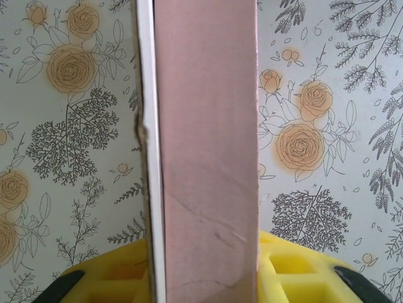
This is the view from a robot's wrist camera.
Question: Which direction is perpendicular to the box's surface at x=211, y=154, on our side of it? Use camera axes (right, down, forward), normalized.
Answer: x=0.07, y=0.03, z=-1.00

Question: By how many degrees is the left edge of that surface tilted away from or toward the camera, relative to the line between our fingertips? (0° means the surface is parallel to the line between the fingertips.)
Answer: 5 degrees toward

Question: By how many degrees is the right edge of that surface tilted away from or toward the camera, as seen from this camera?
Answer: 6 degrees away

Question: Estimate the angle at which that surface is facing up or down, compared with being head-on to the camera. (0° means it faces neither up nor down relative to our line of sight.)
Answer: 2 degrees down

